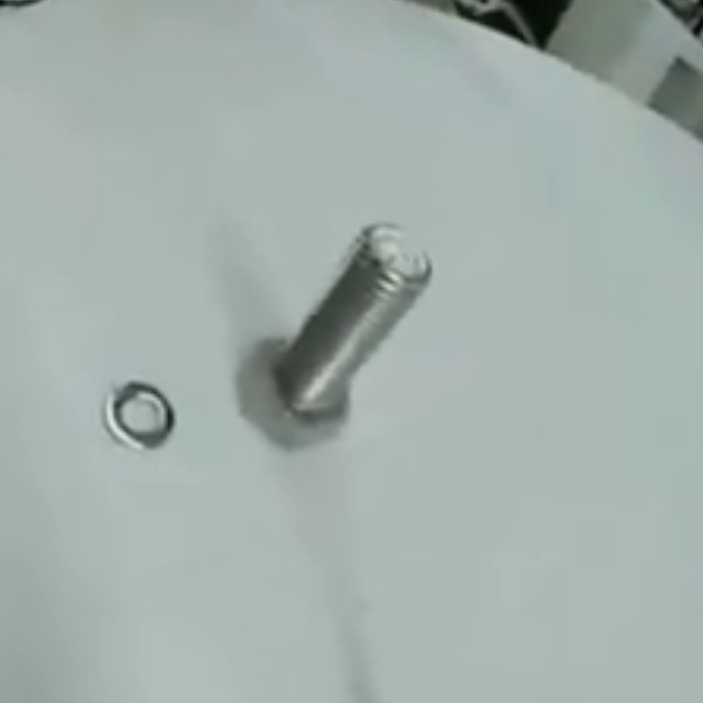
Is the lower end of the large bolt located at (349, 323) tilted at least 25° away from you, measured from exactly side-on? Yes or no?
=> Yes
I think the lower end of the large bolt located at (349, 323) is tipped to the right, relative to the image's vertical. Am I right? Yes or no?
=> No
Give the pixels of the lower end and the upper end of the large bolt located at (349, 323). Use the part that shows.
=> (287, 408) and (406, 237)
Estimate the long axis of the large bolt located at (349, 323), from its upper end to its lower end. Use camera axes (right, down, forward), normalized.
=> (-0.47, 0.57, 0.67)
